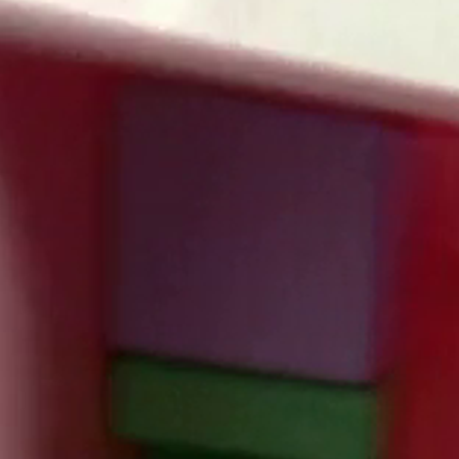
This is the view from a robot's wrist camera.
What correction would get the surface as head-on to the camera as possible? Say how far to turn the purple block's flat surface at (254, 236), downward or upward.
turn it 2° up
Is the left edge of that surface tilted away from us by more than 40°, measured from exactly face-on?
nope
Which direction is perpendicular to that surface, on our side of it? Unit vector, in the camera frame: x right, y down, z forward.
[-0.30, 0.03, -0.95]
